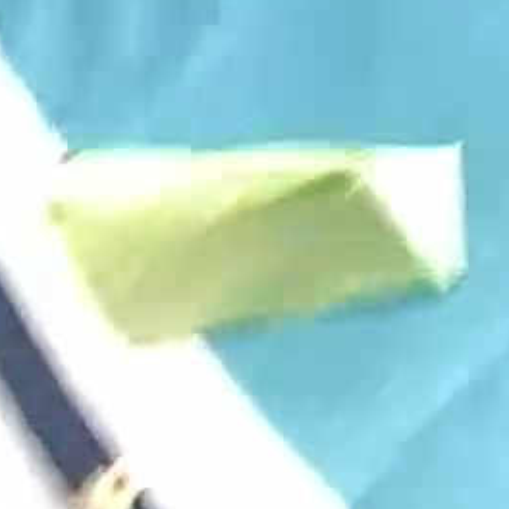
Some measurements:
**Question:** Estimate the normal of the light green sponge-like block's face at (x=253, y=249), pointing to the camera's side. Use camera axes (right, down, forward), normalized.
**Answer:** x=-0.06, y=0.85, z=-0.53

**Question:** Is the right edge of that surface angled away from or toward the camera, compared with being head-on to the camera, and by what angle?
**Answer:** toward by 6 degrees

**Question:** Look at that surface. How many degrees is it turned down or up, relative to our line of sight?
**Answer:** down by 58 degrees

